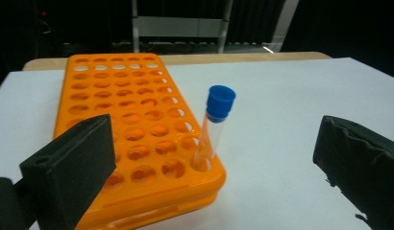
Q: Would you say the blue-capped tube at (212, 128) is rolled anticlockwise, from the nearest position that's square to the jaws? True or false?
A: False
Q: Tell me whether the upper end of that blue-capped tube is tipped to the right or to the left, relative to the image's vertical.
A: To the right
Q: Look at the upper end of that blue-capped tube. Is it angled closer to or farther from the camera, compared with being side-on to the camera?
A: Closer to the camera
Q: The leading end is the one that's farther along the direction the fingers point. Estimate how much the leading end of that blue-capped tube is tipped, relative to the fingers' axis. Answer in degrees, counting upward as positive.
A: -65
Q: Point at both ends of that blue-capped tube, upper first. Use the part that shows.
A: (223, 86) and (200, 171)
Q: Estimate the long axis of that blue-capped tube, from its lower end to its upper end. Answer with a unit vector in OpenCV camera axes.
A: [0.14, -0.72, -0.68]
